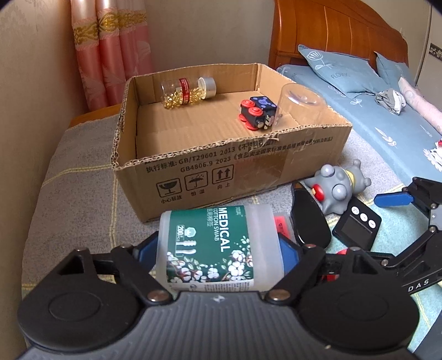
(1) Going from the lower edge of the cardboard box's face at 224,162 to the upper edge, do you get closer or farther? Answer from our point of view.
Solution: closer
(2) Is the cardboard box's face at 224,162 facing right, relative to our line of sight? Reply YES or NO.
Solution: YES
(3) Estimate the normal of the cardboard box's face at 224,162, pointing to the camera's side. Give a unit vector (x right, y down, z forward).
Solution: x=0.34, y=0.69, z=-0.64
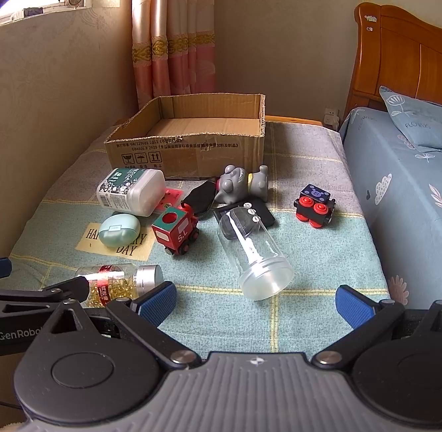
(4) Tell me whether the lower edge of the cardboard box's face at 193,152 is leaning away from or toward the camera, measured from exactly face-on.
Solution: away from the camera
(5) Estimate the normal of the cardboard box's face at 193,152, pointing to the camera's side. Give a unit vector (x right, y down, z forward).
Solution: x=-0.10, y=0.69, z=-0.72
